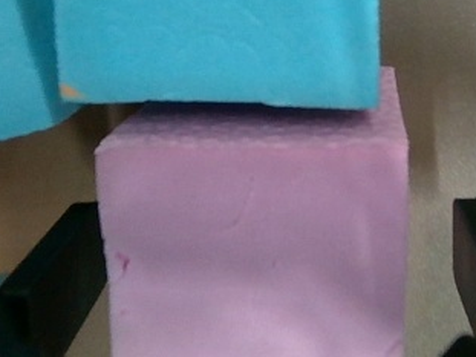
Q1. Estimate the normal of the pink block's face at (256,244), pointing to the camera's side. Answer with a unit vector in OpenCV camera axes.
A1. (-0.18, 0.39, -0.90)

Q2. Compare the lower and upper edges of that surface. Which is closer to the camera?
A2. Upper

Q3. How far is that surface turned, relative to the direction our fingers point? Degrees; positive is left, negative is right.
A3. 4

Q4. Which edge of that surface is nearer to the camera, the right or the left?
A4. Right

